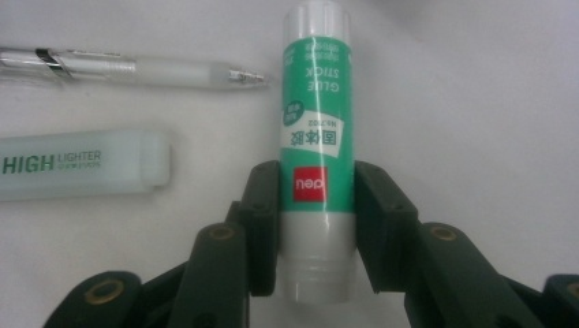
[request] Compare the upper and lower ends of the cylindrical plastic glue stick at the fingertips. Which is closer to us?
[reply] the lower end
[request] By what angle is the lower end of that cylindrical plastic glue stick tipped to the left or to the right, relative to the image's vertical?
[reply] to the right by 1°
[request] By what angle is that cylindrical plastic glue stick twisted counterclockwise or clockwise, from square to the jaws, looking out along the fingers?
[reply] 0°
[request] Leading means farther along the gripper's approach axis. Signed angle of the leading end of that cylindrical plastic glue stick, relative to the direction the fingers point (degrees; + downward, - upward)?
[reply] -63
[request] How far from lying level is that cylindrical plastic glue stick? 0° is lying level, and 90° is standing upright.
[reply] 2°
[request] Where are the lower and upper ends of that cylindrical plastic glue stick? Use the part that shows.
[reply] <320, 302> and <316, 1>
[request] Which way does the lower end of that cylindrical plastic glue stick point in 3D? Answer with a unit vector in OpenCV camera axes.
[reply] [0.00, 0.99, -0.16]
